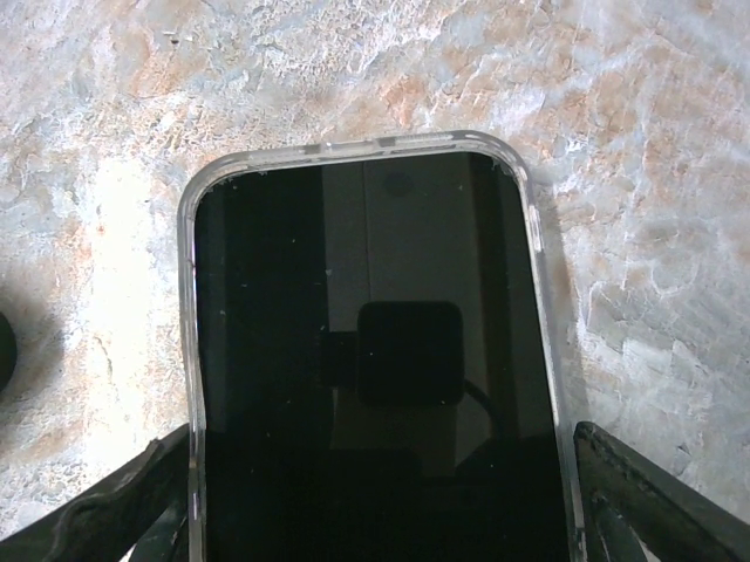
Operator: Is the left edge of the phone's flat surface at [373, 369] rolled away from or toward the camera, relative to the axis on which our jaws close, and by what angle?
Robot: 0 degrees.
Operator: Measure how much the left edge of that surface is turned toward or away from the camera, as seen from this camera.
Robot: 2 degrees away.
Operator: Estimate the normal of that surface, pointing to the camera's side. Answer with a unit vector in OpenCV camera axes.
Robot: (-0.03, -0.11, -0.99)
